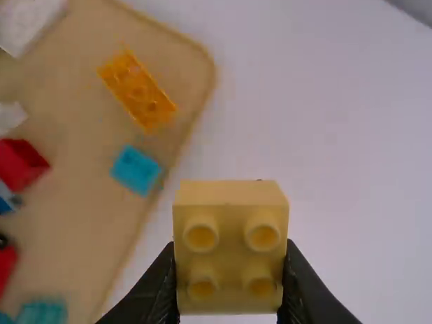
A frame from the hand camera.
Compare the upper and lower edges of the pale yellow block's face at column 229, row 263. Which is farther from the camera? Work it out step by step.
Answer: Normal (right, down, forward): [-0.05, 0.14, -0.99]
Result: lower
